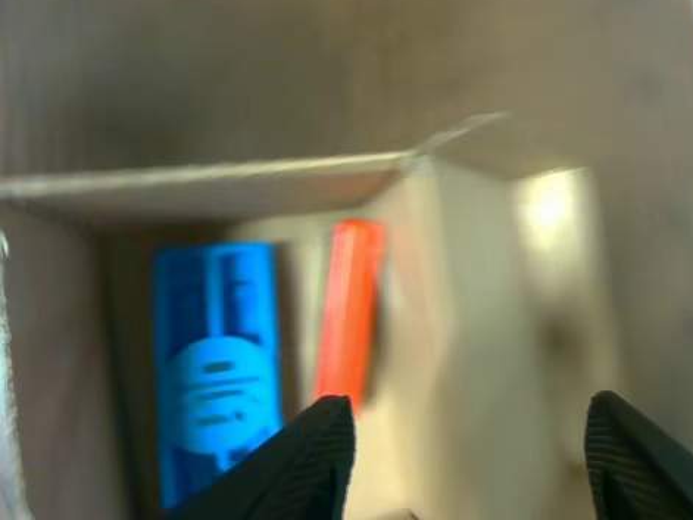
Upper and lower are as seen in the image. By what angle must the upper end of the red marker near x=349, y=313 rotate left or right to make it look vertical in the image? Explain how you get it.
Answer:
Ends: upper x=361, y=219; lower x=336, y=412
Result: turn it left by 7 deg
